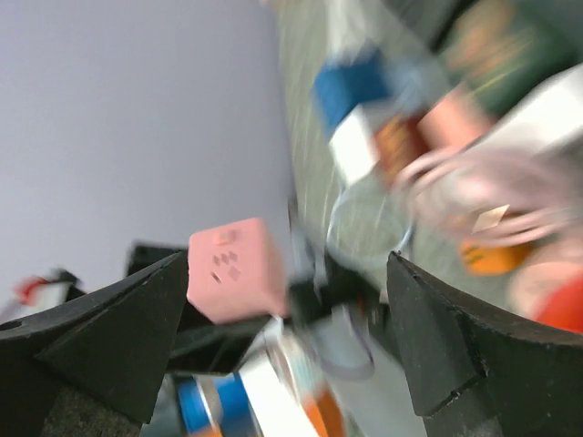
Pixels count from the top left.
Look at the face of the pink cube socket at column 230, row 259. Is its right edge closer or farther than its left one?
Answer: closer
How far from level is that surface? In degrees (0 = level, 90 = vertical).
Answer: 71 degrees
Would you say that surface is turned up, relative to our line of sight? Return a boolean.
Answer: true
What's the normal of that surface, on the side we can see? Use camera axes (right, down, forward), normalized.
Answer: x=-0.27, y=-0.53, z=-0.80
